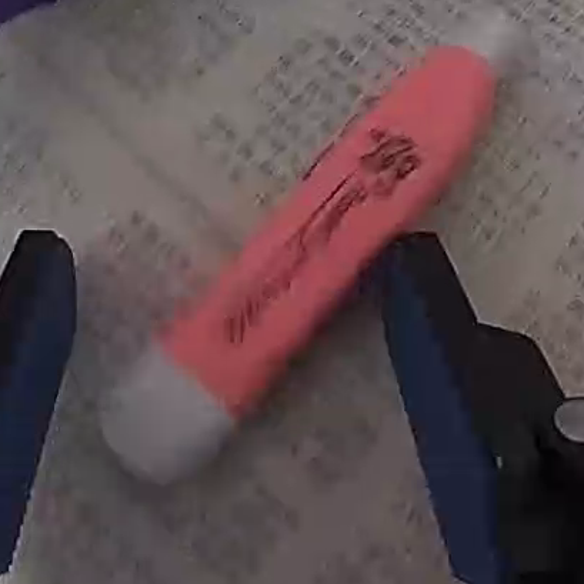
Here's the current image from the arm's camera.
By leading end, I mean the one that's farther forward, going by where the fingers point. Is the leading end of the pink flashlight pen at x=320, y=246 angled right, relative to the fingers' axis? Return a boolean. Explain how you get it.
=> Ends: upper x=508, y=18; lower x=121, y=462
Axis, lower to upper (right, down, forward): x=0.64, y=-0.74, z=0.22
Fingers: x=-0.08, y=-0.53, z=0.84
Result: true
